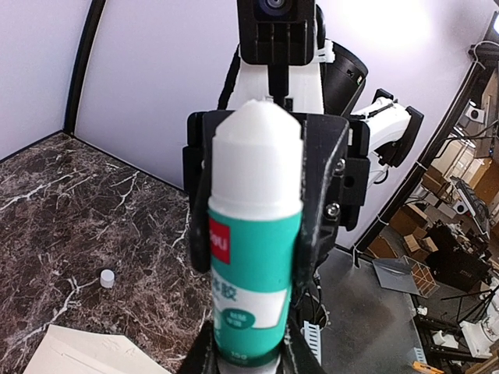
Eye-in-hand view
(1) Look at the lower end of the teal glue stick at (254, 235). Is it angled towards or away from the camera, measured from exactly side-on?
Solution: Away.
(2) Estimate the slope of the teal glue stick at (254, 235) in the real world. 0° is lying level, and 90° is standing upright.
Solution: 63°.
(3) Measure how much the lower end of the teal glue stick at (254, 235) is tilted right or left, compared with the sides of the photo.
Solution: Left by 3°.
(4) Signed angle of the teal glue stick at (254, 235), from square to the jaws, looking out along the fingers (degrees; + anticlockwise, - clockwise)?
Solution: -3
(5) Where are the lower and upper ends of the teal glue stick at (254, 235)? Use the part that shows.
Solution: (247, 369) and (259, 101)
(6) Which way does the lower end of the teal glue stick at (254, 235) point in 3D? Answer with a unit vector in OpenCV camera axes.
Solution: x=-0.03, y=0.97, z=0.26
